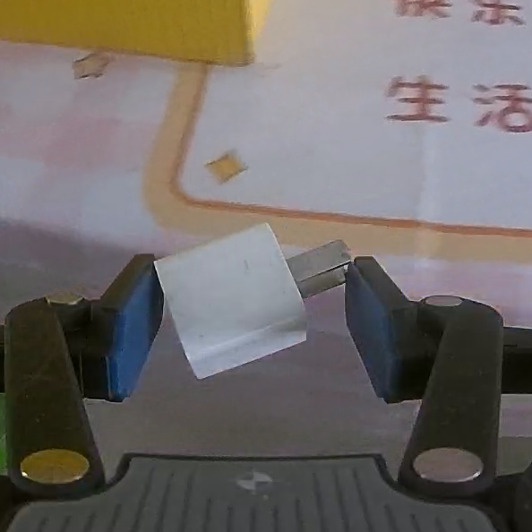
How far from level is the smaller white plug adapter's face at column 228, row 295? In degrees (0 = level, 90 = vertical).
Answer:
8 degrees
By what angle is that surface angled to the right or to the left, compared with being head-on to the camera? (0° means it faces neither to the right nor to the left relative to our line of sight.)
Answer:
7 degrees left
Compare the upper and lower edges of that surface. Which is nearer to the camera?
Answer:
Lower
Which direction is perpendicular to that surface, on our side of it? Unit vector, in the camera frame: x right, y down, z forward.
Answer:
(-0.06, -0.33, -0.94)
